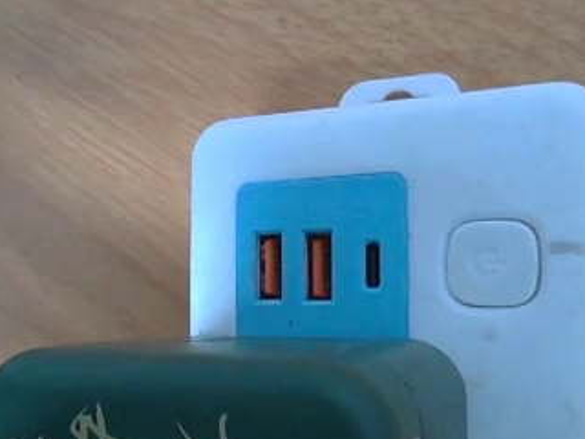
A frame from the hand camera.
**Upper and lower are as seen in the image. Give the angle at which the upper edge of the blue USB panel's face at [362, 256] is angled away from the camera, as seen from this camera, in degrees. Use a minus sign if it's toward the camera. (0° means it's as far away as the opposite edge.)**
3

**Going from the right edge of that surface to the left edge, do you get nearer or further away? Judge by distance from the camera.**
further away

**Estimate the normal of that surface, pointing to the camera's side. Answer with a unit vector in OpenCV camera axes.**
[-0.34, -0.10, -0.93]

